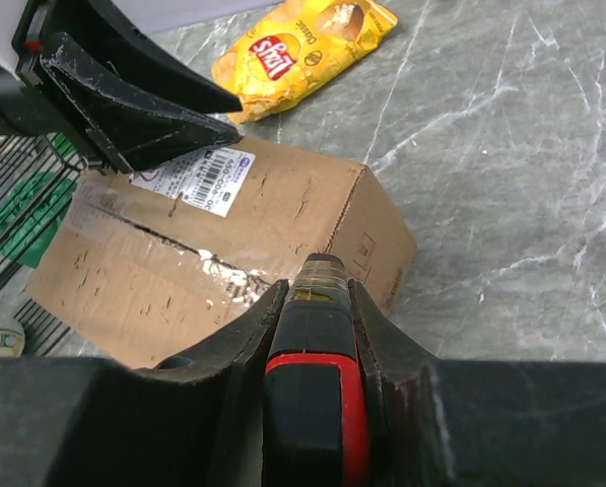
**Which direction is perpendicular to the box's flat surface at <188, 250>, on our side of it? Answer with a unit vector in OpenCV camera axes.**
(-0.43, -0.26, -0.86)

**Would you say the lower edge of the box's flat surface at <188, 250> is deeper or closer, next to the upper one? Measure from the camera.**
Closer

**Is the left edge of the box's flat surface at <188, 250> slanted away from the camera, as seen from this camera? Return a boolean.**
True

